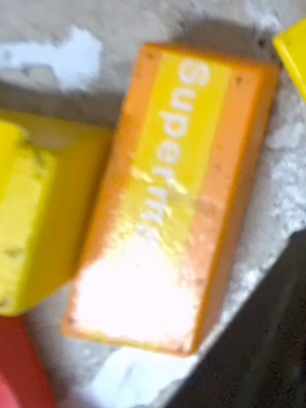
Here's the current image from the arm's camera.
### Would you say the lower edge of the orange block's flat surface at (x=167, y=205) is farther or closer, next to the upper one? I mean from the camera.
Farther.

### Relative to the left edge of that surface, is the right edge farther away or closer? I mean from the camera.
Closer.

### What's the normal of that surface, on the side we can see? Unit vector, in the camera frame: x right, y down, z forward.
[-0.40, 0.23, -0.89]

